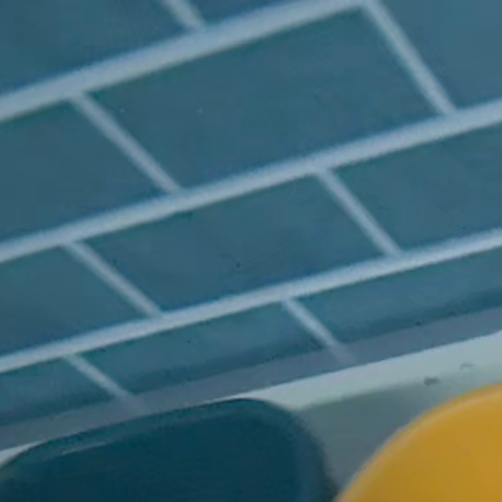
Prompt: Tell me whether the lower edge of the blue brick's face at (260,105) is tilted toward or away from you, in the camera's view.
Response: away

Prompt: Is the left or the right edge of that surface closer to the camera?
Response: right

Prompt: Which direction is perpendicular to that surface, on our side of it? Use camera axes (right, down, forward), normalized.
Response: (-0.30, 0.72, -0.63)

